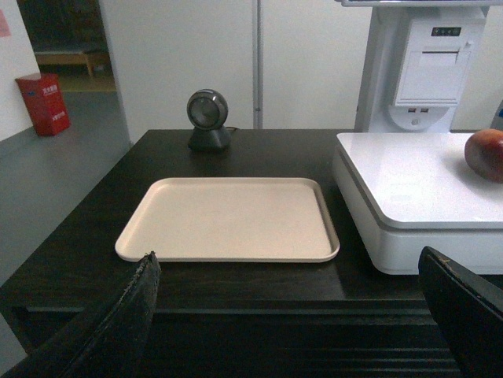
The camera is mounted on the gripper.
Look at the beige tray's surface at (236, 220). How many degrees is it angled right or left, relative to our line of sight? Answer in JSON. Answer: {"direction": "left", "degrees": 5}
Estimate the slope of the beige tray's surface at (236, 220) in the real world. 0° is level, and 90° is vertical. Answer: 1°
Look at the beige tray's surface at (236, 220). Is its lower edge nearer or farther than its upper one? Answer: nearer
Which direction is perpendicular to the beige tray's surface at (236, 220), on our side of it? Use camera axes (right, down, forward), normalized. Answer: [-0.02, -0.87, -0.48]
